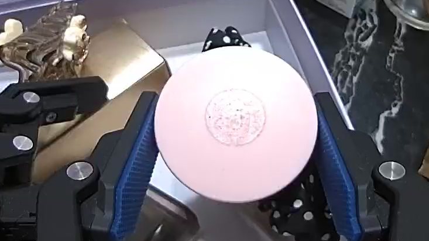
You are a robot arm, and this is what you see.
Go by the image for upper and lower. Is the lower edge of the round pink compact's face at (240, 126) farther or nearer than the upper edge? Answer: Nearer.
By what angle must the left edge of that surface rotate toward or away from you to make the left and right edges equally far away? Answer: 0°.
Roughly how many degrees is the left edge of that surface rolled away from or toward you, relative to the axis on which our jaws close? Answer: Away by 1°.
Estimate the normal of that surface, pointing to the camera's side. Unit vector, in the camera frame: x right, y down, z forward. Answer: (-0.06, -0.33, -0.94)
